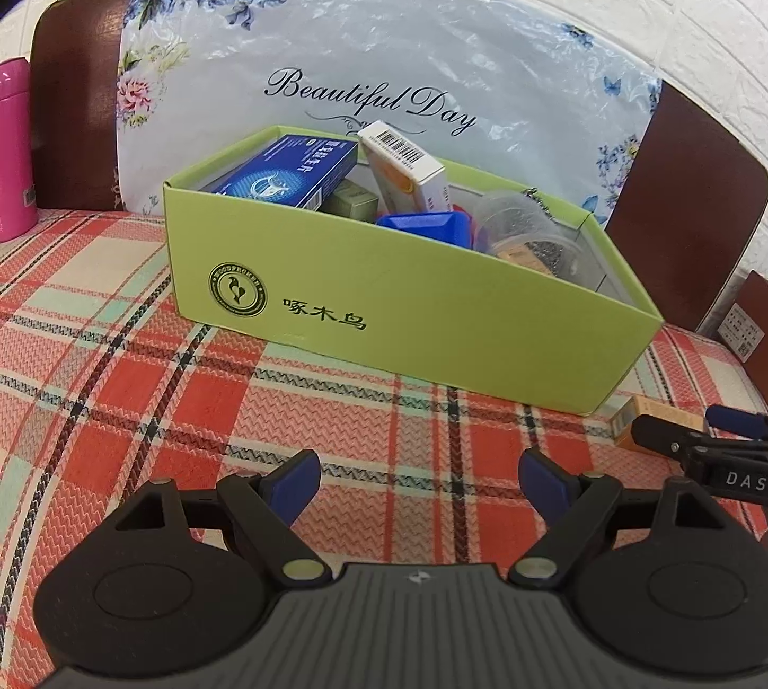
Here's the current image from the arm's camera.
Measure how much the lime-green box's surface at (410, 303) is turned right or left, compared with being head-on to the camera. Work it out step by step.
Normal (right, down, forward): [-0.15, 0.67, -0.73]
Result: left by 7°

